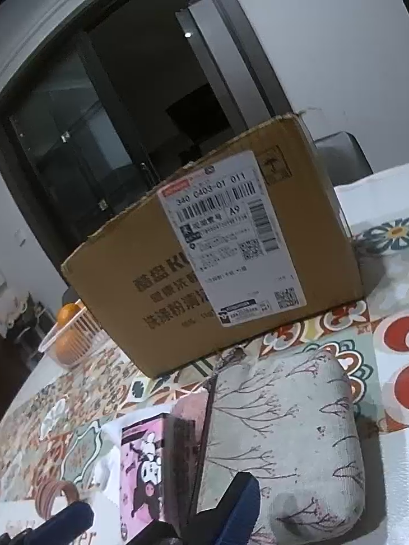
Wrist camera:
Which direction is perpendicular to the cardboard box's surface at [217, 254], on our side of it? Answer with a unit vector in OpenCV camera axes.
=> [-0.27, 0.44, -0.85]
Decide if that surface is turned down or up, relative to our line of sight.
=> Down
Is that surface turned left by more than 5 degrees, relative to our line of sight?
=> Yep
